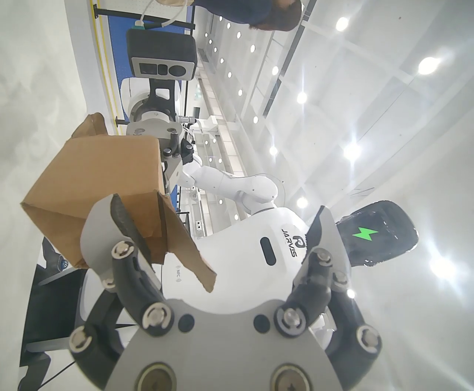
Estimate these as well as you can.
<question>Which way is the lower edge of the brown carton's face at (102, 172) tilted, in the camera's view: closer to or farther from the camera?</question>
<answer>Closer.</answer>
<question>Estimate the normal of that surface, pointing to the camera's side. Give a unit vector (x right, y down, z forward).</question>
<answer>x=0.18, y=-0.72, z=-0.67</answer>
